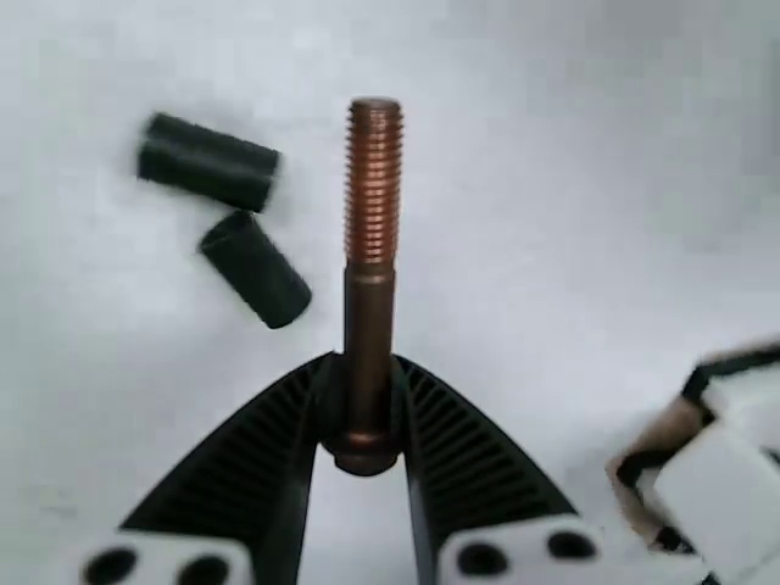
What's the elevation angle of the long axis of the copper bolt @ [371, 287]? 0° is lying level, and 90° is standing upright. 13 degrees.
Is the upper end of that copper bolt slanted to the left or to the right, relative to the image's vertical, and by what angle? To the right by 2 degrees.
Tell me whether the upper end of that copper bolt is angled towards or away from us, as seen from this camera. Towards us.
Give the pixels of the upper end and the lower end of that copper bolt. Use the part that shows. [376, 98] and [365, 474]
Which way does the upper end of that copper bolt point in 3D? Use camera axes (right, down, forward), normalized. (0.04, -0.96, -0.28)
